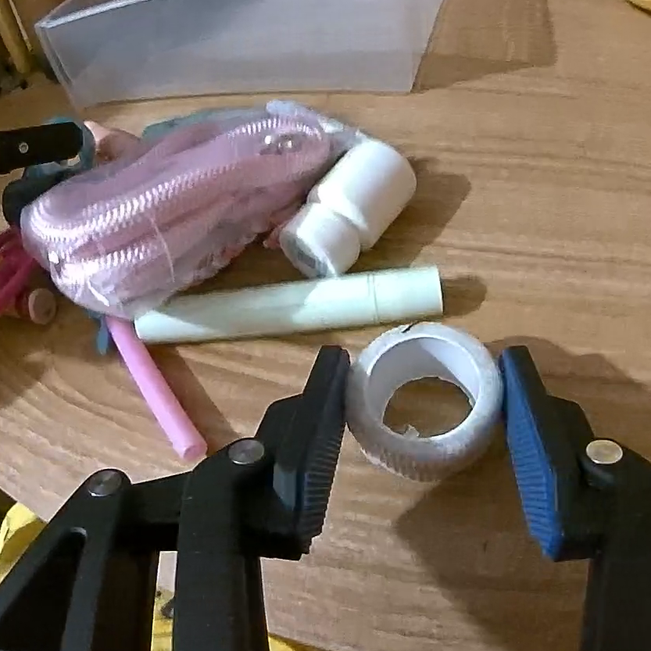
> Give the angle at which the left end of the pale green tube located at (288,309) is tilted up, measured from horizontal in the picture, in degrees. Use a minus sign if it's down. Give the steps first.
Ends: left (134,324); right (442,290)
Result: -6
